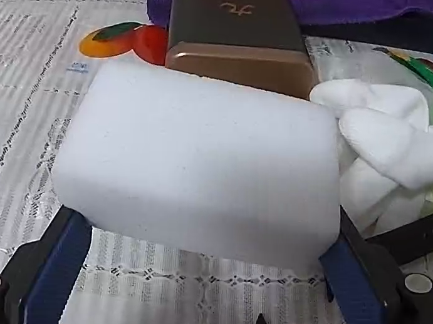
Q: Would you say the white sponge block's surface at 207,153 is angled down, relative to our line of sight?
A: No
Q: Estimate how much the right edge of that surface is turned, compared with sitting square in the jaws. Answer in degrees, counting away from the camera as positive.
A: 4
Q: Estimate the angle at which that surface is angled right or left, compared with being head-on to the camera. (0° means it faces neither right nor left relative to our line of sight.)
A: Right by 6 degrees
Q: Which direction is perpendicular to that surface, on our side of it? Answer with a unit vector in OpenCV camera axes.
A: [0.11, -0.46, -0.88]
